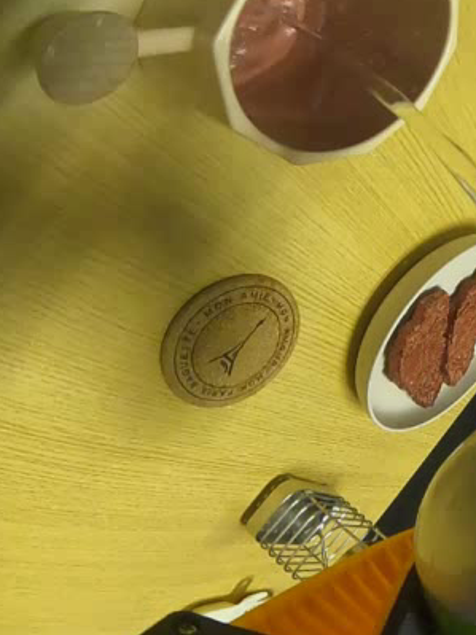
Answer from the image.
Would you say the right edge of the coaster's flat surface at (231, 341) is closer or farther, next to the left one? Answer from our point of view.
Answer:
Farther.
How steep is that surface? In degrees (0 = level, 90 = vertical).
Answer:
1 deg.
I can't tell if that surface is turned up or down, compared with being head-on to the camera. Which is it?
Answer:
Down.
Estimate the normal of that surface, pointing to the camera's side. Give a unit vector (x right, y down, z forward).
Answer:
x=0.51, y=0.46, z=-0.73
